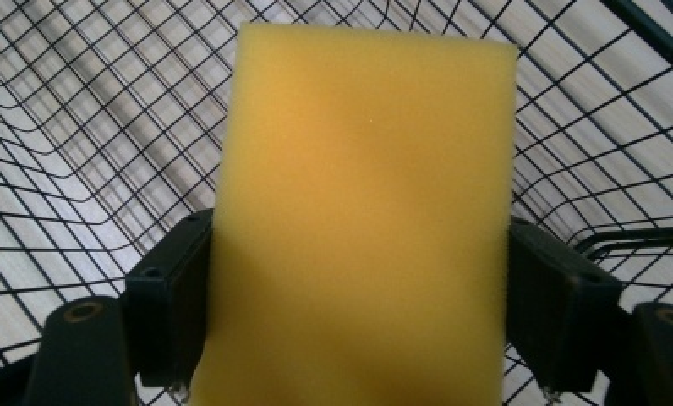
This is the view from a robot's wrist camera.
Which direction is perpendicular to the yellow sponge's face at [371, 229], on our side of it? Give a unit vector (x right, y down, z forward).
(0.04, -0.05, -1.00)
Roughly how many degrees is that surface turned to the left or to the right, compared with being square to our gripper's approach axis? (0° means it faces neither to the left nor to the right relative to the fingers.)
left by 2 degrees
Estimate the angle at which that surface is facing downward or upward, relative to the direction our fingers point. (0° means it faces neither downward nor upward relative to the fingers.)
up by 21 degrees
